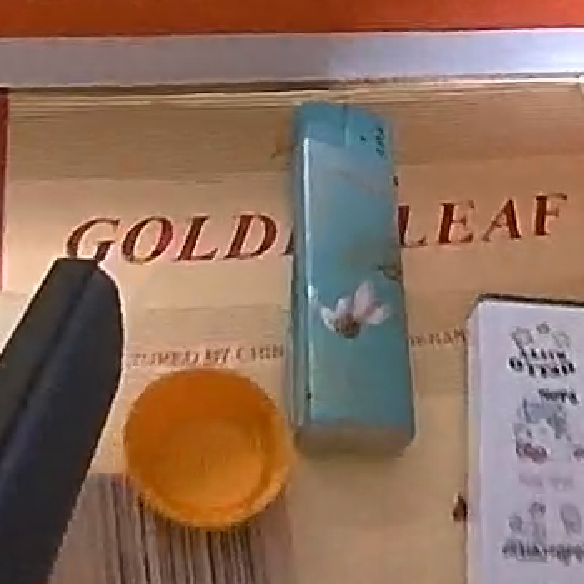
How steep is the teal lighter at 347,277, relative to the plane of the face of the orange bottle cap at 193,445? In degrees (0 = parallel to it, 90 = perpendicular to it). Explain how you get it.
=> Ends: lower 353,452; upper 342,101
Axis, upper to lower (right, down, forward): x=-0.01, y=0.85, z=-0.53
Other normal: x=0.23, y=-0.17, z=-0.96
Result: 21 degrees
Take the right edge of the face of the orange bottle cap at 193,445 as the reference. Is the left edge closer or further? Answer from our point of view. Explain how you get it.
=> Normal (right, down, forward): x=0.23, y=-0.17, z=-0.96
Result: closer
